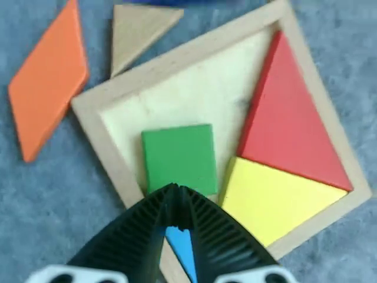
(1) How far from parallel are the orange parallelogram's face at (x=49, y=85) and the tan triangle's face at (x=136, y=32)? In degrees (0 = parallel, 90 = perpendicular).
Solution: 5°
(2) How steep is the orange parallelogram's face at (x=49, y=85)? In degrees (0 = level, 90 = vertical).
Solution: 4°
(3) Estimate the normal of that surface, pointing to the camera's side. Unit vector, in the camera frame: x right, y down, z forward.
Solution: x=0.08, y=0.03, z=-1.00
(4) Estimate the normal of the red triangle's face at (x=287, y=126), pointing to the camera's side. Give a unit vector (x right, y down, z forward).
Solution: x=0.17, y=-0.02, z=-0.99
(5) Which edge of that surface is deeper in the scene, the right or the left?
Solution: the right edge
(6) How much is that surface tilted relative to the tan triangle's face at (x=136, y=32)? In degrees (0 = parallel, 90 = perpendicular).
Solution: 2°
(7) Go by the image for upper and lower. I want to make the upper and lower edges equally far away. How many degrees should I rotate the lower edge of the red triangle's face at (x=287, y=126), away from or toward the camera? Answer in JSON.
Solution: {"turn": "away", "degrees": 4}
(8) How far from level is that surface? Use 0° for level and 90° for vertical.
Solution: 2°
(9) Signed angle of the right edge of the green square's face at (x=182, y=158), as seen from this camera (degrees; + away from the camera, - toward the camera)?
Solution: 6
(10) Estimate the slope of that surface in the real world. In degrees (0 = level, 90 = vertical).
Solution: 1°
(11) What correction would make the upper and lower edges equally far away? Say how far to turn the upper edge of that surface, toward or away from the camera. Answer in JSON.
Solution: {"turn": "away", "degrees": 4}
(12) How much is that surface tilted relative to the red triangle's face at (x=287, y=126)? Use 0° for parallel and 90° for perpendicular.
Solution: 3°
